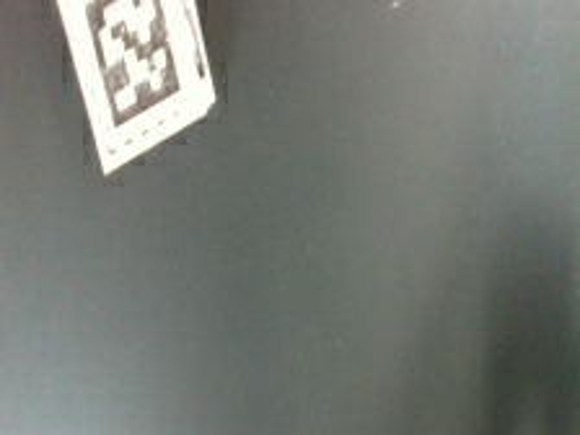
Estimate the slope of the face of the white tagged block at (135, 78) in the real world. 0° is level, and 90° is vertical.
3 deg
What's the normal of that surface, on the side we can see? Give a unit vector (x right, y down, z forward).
[0.08, 0.16, -0.98]
